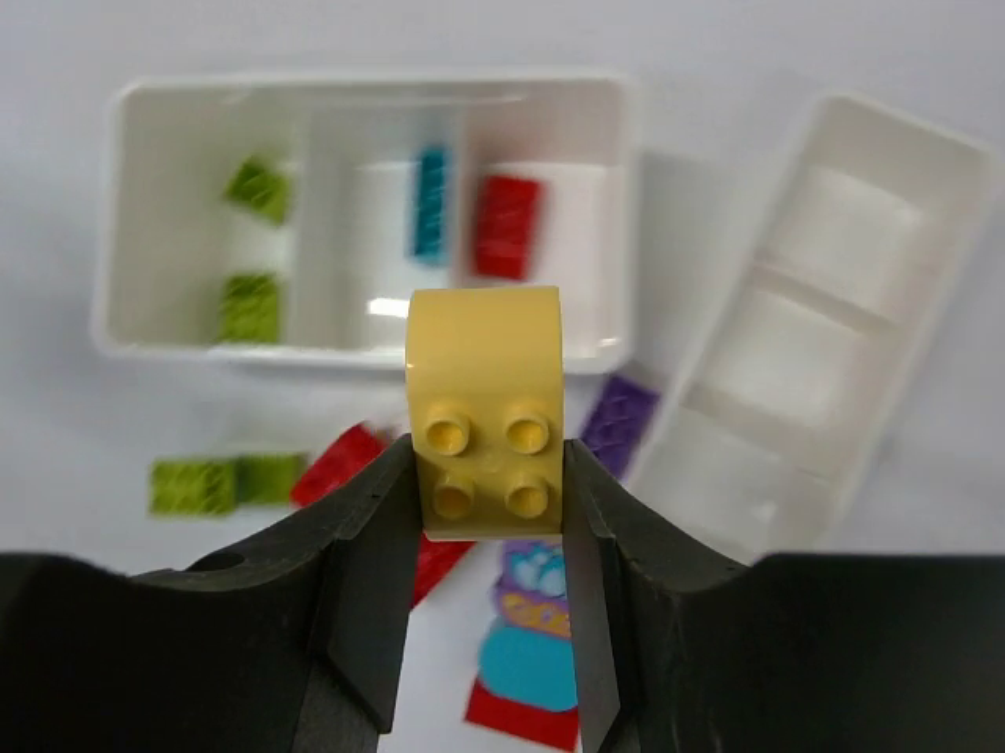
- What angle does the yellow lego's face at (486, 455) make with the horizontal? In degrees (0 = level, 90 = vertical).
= 24 degrees.
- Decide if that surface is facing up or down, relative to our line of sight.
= Down.
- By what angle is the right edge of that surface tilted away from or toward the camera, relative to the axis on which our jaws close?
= Toward by 1 degree.
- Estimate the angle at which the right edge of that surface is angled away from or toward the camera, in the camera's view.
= Toward by 4 degrees.
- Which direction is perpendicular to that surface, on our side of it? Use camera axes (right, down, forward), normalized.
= (-0.04, 0.36, -0.93)
